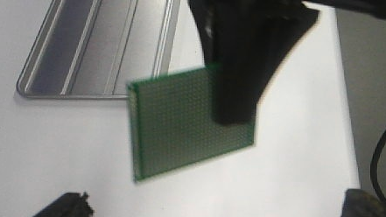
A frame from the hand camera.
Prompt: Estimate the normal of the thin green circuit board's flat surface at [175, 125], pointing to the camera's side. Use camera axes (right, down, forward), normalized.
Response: x=0.43, y=0.44, z=-0.79

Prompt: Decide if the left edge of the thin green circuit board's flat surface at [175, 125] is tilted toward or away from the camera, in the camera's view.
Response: toward

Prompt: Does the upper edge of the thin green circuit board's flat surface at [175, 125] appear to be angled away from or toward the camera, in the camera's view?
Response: toward

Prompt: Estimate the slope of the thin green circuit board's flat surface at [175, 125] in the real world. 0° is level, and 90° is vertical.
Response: 71°

